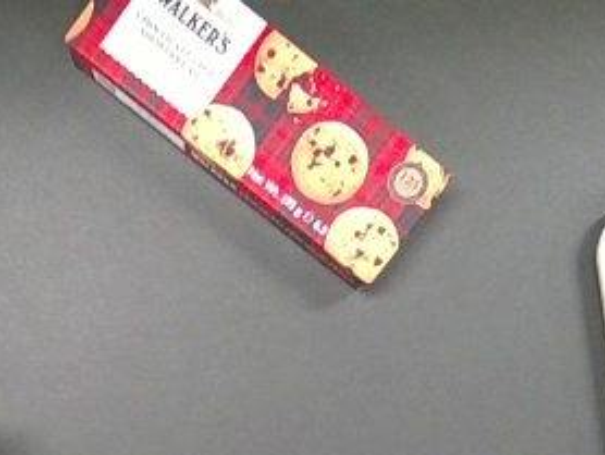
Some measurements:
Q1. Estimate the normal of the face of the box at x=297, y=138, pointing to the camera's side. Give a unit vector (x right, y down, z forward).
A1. x=0.09, y=-0.18, z=-0.98

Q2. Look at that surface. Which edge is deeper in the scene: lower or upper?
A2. The upper edge.

